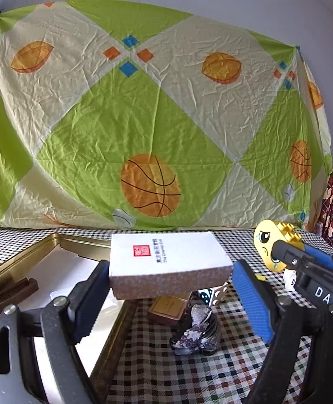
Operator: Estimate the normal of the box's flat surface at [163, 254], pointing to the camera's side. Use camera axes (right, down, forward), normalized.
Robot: (0.08, -0.89, -0.44)
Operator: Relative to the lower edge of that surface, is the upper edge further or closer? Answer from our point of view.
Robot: Further
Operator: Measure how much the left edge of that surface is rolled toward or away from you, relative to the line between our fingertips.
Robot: 5 degrees toward
